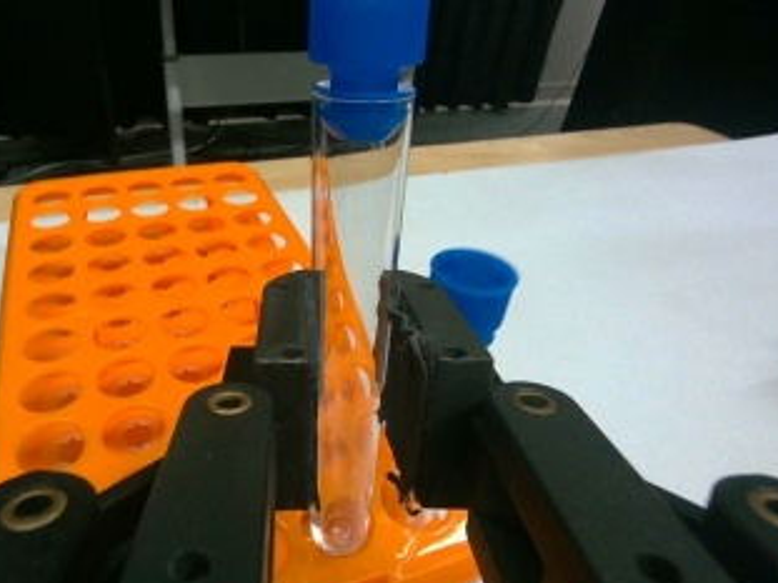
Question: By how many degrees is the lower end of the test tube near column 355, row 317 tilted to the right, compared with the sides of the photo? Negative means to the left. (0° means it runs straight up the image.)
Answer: -3

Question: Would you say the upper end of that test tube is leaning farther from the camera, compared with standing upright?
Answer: Yes

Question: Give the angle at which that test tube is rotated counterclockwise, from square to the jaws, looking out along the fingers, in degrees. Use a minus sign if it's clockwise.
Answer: 0

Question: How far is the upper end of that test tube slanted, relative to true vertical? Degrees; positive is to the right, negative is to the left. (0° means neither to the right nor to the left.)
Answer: -5

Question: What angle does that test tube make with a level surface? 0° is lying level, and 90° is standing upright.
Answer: 78°

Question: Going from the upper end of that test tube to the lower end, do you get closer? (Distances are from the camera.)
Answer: No

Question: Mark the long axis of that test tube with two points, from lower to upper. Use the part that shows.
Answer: column 342, row 555 and column 367, row 84

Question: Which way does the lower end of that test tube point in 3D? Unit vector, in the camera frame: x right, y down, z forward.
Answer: (-0.07, 0.91, 0.41)

